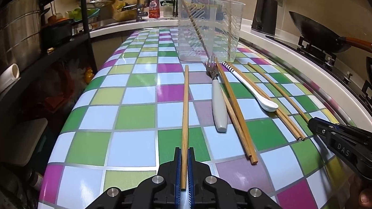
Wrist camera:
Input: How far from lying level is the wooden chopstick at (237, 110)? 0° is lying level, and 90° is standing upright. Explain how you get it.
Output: Ends: lower (255, 164); upper (214, 58)
Axis, upper to lower (right, down, forward): [0.02, 0.65, -0.76]
Up: [0.04, -0.79, -0.62]
Result: 3 degrees
